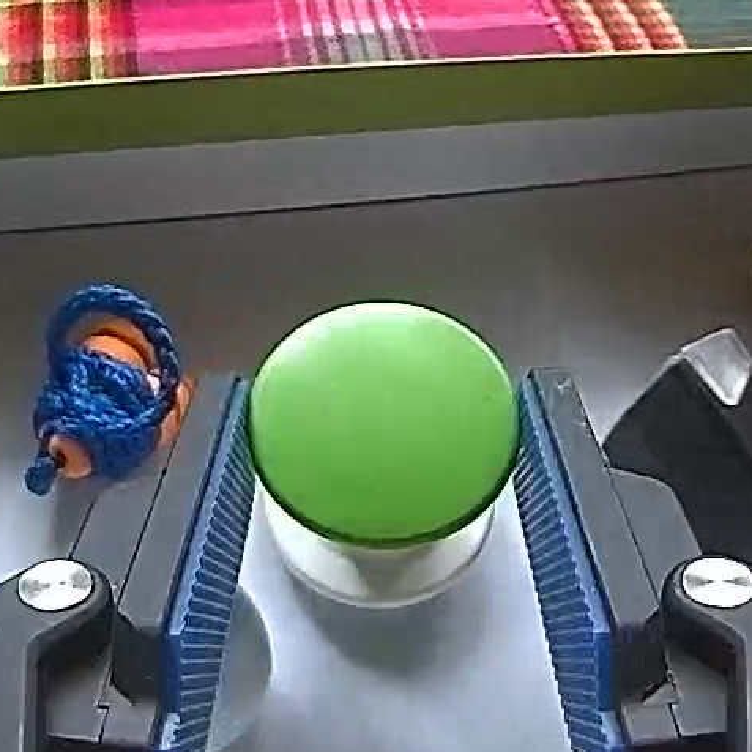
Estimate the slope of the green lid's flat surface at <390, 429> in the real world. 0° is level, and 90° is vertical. 8 deg
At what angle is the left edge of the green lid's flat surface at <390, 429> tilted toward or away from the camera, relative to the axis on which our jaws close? Toward the camera by 3 deg
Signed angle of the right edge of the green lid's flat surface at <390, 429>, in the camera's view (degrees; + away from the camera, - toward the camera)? 4
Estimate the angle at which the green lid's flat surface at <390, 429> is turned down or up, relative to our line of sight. Up by 18 deg
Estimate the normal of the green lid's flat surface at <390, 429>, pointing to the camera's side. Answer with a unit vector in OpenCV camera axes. (0.06, -0.36, -0.93)
